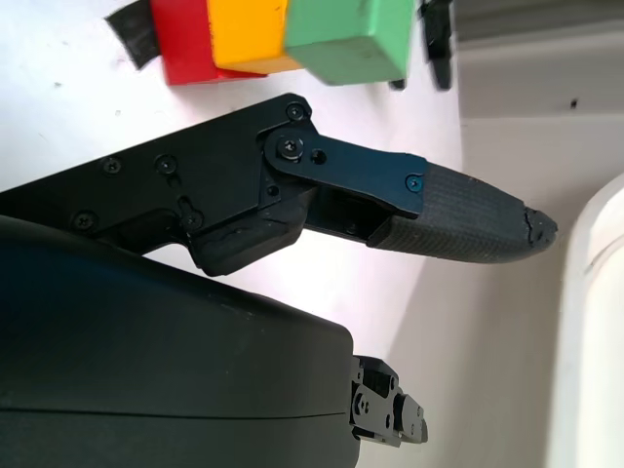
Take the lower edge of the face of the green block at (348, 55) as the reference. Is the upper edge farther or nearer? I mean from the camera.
Nearer.

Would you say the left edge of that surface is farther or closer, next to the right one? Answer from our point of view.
Farther.

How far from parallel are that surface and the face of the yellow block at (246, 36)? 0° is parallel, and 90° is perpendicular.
68°.

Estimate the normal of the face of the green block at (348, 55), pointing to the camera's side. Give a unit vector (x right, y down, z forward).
[-0.12, 0.99, 0.01]

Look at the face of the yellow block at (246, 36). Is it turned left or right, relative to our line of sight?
Left.

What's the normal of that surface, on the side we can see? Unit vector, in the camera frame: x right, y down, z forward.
[-0.52, 0.33, -0.79]

